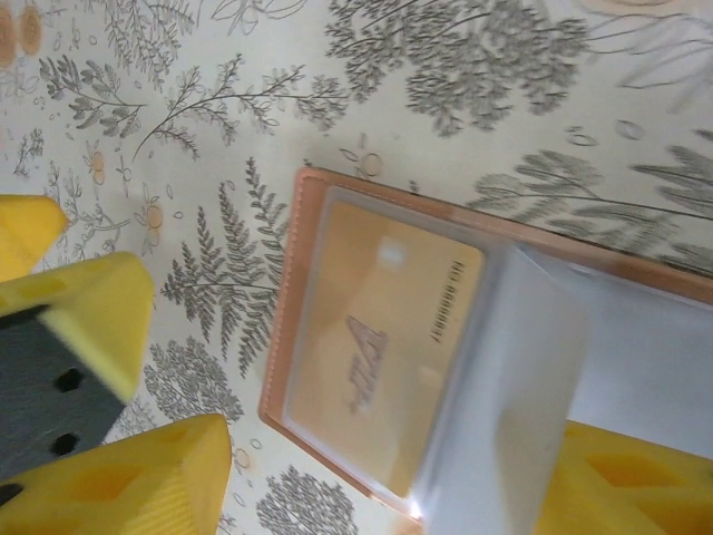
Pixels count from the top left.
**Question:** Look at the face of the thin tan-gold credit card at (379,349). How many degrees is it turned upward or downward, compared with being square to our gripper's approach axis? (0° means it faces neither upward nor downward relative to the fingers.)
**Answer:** upward by 17 degrees

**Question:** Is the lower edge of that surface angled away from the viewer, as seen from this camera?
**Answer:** yes

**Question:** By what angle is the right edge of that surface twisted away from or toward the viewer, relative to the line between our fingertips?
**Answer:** toward the viewer by 34 degrees

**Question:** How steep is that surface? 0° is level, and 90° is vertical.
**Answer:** 1 degree

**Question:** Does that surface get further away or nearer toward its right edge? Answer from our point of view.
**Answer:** nearer

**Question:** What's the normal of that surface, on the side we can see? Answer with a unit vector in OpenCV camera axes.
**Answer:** (-0.57, 0.13, -0.81)

